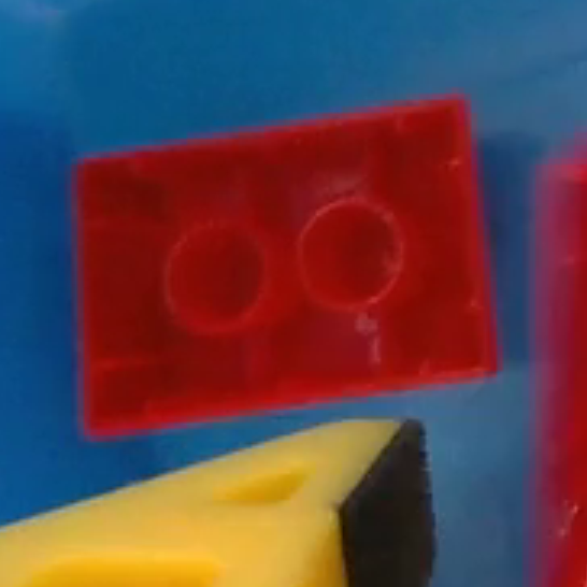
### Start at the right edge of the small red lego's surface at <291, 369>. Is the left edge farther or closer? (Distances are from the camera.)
Farther

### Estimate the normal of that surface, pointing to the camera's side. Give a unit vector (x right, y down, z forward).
x=-0.37, y=0.00, z=-0.93

